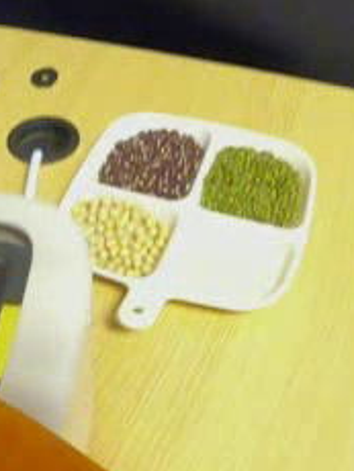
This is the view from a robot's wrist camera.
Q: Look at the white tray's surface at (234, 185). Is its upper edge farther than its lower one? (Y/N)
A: Y
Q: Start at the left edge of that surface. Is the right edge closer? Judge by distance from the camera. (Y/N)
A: N
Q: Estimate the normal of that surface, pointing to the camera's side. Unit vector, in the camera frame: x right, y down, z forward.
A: x=0.08, y=-0.63, z=-0.77
